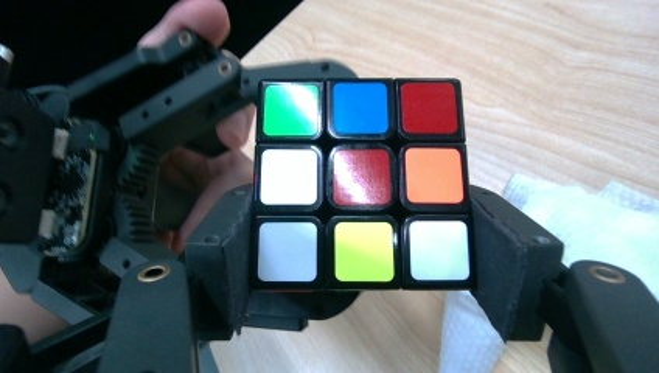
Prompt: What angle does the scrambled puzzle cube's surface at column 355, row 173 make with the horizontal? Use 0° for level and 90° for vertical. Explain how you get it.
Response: Normal (right, down, forward): x=0.00, y=-0.20, z=-0.98
Up: x=-0.45, y=-0.49, z=-0.75
Result: 34 degrees

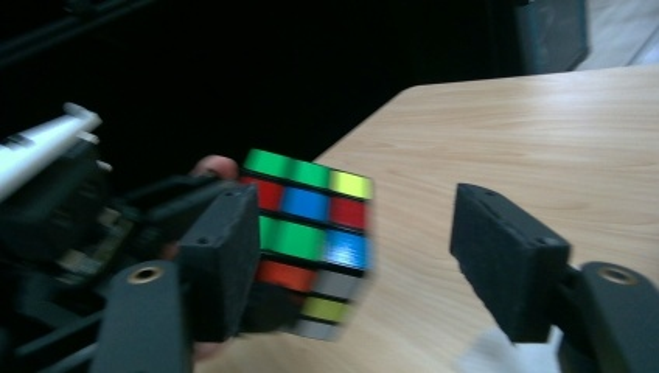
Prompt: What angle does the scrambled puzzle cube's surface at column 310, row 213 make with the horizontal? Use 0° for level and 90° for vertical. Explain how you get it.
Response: Normal (right, down, forward): x=0.17, y=-0.68, z=-0.72
Up: x=-0.42, y=-0.78, z=-0.46
Result: 38 degrees

